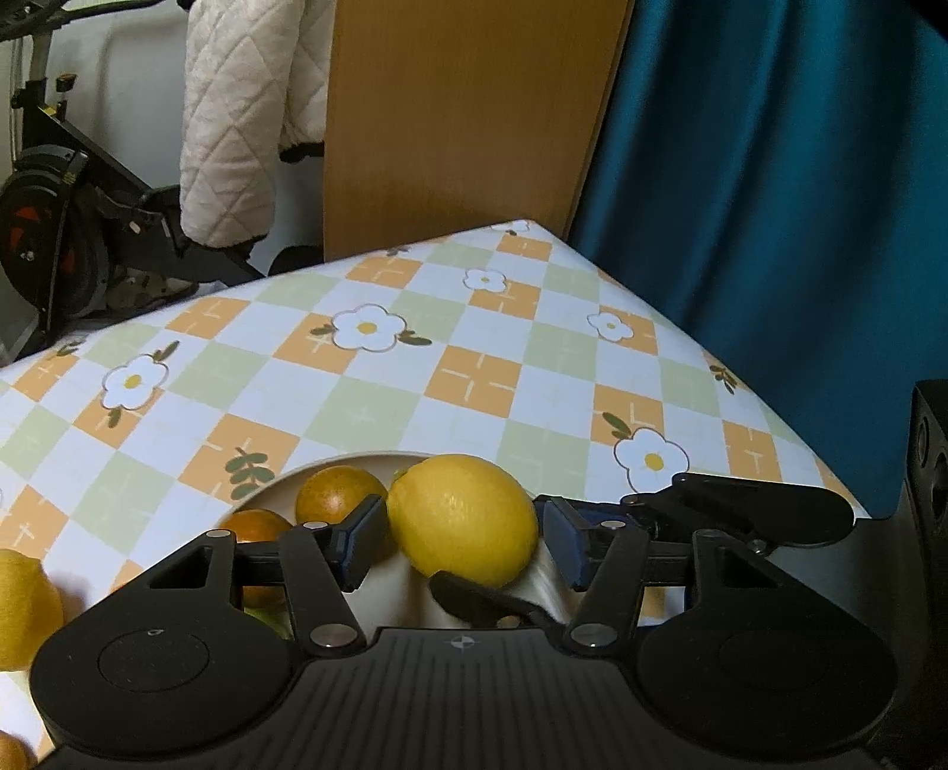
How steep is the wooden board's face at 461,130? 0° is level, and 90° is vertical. 89°.
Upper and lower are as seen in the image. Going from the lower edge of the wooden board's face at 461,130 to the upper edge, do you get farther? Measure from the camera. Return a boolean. False
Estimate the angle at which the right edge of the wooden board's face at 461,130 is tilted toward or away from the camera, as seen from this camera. 4° away from the camera.
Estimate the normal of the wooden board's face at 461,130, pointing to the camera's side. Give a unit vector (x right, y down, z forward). (0.09, 0.72, -0.68)
